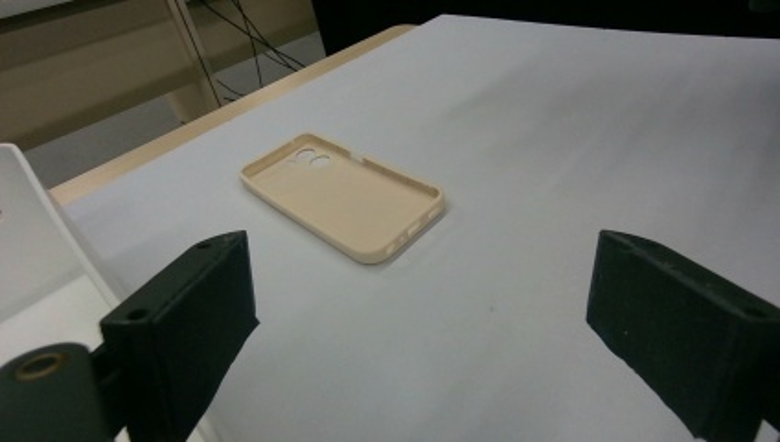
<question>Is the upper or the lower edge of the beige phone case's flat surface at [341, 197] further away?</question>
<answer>Upper.</answer>
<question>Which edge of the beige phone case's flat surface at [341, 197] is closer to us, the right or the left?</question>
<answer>Right.</answer>
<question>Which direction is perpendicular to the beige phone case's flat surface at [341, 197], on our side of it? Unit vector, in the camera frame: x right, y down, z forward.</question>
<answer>(-0.12, -0.75, -0.65)</answer>
